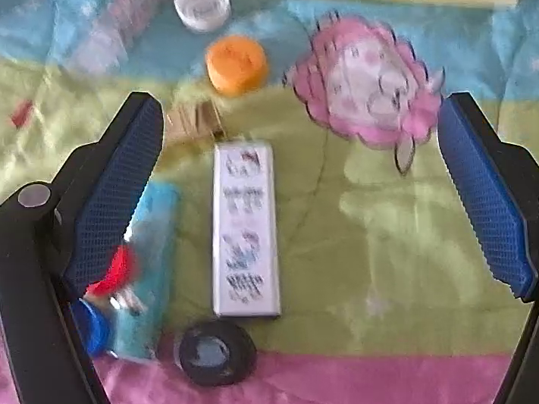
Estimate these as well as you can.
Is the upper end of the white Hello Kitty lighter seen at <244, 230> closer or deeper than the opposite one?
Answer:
deeper
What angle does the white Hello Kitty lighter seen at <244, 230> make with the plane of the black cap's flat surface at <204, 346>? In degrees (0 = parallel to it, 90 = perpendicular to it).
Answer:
2°
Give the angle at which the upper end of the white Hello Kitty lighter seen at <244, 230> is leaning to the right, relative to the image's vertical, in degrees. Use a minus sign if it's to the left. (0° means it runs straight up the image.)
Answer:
-1
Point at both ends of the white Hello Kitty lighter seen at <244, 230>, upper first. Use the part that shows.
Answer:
<243, 141> and <246, 319>
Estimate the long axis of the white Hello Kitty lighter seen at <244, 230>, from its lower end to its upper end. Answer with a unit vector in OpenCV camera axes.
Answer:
[-0.03, -0.95, 0.30]
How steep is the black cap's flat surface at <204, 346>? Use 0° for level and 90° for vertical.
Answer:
1°
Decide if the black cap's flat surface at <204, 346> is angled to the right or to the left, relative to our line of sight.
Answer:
left
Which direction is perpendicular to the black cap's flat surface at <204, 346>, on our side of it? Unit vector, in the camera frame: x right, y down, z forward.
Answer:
[-0.11, -0.33, -0.94]
